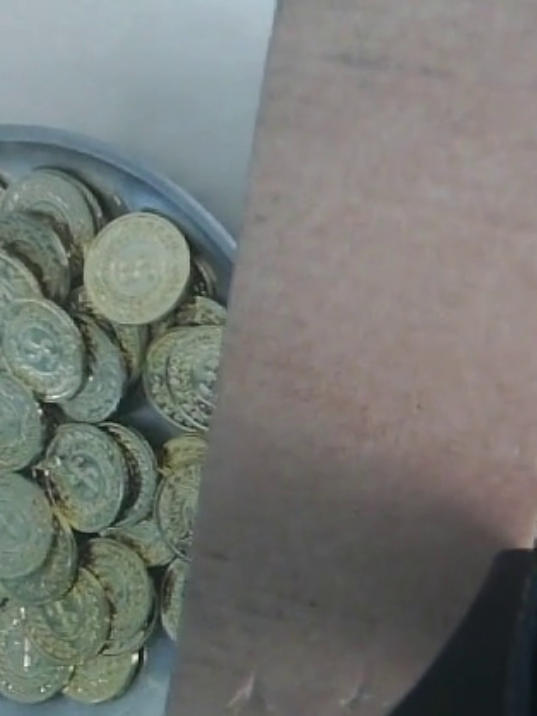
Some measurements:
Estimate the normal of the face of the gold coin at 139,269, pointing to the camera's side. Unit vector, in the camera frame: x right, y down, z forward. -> [-0.48, -0.08, -0.87]
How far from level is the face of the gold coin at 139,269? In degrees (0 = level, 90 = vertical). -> 8°
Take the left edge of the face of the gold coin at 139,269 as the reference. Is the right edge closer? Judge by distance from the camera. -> yes
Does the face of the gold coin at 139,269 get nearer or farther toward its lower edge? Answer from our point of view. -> nearer
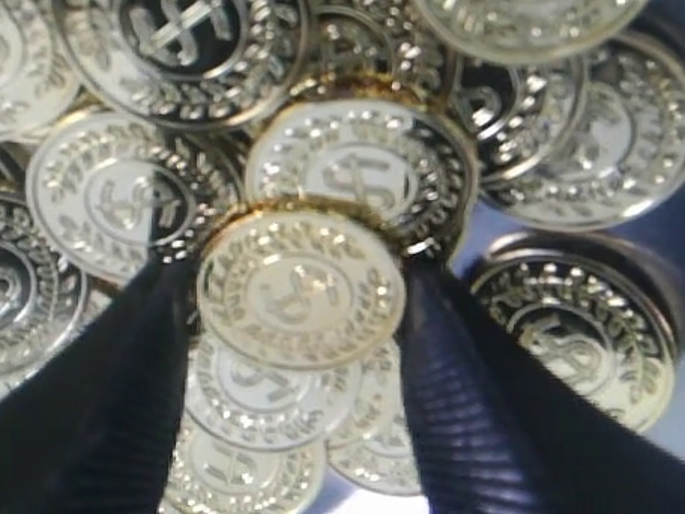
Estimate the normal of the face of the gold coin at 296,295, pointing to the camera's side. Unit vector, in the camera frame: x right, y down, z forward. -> [-0.03, 0.57, -0.82]
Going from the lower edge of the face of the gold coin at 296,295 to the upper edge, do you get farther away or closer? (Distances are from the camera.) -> closer
